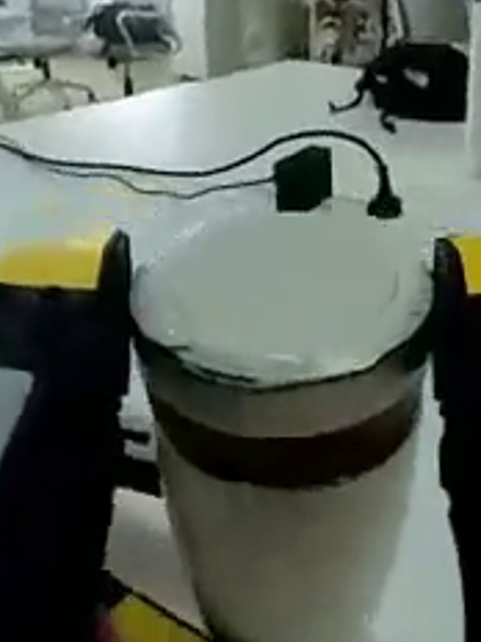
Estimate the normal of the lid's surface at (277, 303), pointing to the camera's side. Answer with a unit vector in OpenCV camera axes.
x=-0.06, y=-0.66, z=-0.74
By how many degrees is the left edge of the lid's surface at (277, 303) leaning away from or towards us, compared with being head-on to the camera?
2 deg away from us
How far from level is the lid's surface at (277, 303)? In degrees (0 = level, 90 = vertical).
11 deg
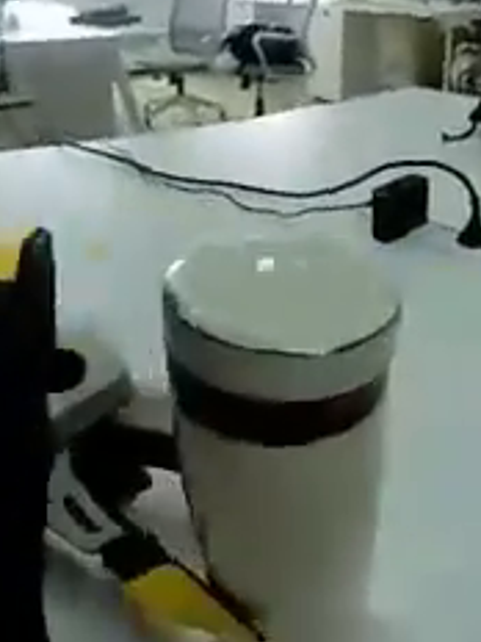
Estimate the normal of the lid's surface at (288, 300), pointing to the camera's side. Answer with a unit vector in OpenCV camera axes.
x=0.00, y=-0.77, z=-0.64
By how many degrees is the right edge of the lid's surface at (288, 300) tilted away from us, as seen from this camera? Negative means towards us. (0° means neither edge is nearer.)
3
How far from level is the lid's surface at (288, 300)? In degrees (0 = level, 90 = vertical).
5 deg
